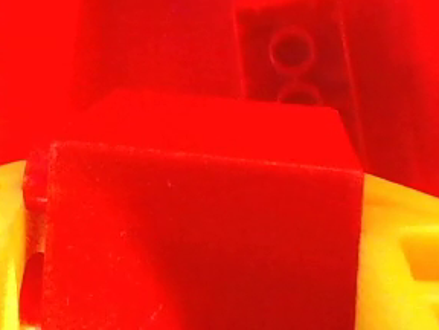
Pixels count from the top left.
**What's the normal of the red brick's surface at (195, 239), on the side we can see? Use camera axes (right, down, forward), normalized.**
[-0.03, 0.41, -0.91]

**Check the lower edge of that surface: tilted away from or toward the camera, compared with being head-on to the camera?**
Away from the camera.

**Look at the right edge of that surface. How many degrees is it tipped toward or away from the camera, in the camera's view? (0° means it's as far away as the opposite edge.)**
Toward the camera by 5 deg.

